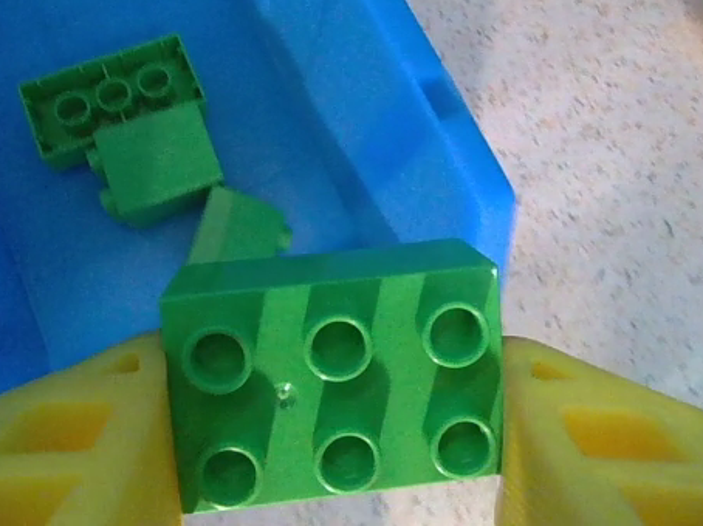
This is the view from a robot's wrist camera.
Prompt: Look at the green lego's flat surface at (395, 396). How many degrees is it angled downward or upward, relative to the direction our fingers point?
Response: 22 degrees upward

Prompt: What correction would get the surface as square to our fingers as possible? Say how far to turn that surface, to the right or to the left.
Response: Turn it 3 degrees to the left

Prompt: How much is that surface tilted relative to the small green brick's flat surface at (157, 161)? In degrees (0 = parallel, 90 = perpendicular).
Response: 21 degrees

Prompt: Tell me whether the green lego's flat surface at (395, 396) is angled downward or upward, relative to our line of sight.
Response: Downward

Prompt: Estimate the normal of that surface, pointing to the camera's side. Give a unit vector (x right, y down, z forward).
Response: [0.07, 0.27, -0.96]

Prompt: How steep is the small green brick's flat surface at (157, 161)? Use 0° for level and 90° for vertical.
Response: 3 degrees

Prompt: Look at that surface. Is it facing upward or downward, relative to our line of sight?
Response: Upward

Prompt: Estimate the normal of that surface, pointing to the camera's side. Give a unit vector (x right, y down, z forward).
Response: [0.18, -0.07, -0.98]

